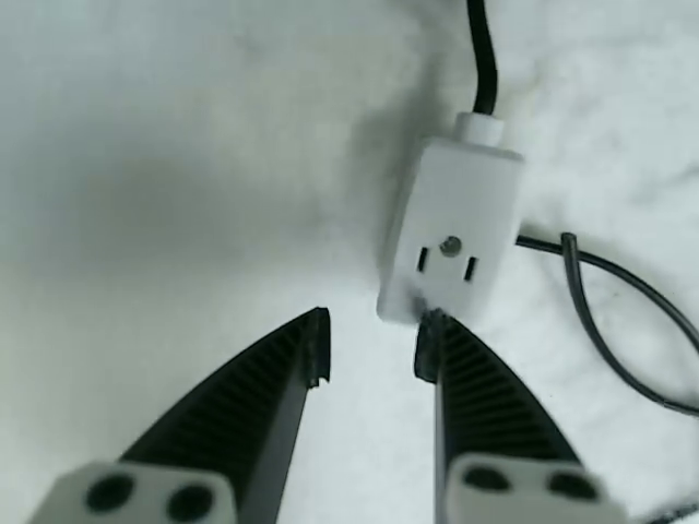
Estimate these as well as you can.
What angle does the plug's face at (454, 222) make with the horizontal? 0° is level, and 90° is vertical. 5°
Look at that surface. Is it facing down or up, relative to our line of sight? down
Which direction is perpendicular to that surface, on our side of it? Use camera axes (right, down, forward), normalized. (-0.04, 0.28, -0.96)
